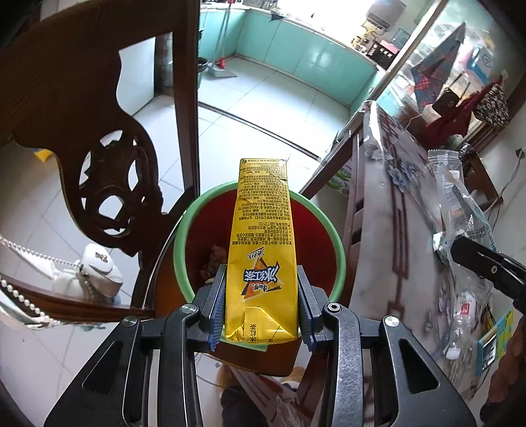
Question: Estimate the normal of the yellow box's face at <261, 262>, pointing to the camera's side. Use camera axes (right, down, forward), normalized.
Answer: x=-0.02, y=-0.57, z=-0.82

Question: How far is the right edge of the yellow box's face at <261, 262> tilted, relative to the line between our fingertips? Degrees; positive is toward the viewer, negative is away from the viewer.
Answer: 3

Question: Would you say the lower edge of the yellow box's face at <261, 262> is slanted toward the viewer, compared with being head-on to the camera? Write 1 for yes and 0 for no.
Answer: 1

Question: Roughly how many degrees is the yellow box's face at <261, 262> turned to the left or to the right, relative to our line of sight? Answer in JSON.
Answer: {"direction": "left", "degrees": 1}

